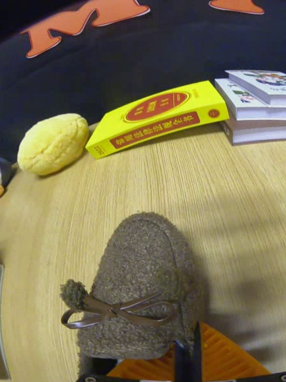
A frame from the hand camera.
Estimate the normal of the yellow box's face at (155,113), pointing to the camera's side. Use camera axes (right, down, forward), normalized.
x=-0.48, y=-0.58, z=-0.66
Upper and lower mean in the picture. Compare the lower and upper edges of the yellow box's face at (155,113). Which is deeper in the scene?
The upper edge
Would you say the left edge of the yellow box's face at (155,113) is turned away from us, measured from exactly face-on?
Yes
